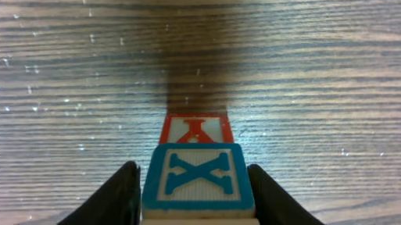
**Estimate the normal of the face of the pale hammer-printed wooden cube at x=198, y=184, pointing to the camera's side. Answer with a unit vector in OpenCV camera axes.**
[0.00, -0.85, -0.52]

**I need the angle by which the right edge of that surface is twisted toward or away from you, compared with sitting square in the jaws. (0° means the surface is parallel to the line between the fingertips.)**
Toward me by 1 degree.

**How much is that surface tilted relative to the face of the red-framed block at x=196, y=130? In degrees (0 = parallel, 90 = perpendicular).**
7 degrees.

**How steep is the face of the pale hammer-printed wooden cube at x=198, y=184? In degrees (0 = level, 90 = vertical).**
87 degrees.

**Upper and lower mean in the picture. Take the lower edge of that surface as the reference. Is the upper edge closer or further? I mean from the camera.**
Further.

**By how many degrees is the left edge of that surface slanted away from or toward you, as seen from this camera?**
Away from me by 1 degree.

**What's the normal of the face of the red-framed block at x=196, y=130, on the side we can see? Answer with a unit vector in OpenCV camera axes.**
[0.03, -0.91, -0.41]

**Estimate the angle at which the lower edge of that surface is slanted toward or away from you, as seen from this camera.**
Toward me by 62 degrees.

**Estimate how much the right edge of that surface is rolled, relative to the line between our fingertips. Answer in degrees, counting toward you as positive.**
-2

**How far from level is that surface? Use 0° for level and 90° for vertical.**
86 degrees.

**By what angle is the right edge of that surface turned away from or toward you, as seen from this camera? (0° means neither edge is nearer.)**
Away from me by 3 degrees.

